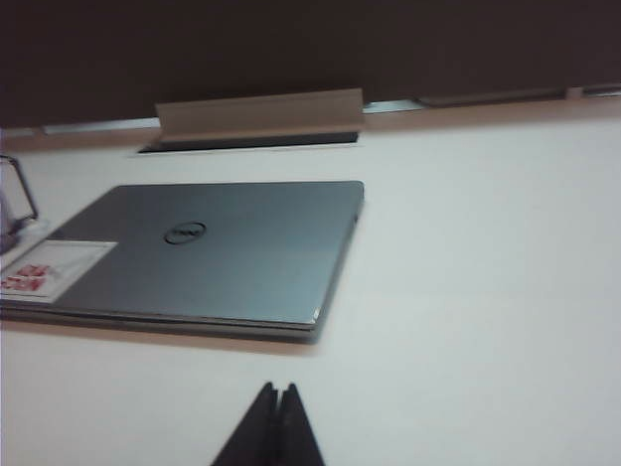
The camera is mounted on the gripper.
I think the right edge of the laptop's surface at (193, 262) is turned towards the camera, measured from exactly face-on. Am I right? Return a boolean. True
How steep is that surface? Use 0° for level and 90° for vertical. 1°.
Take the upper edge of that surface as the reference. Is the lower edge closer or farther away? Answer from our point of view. Closer.
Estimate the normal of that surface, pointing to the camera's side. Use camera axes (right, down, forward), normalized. [-0.15, -0.84, -0.52]
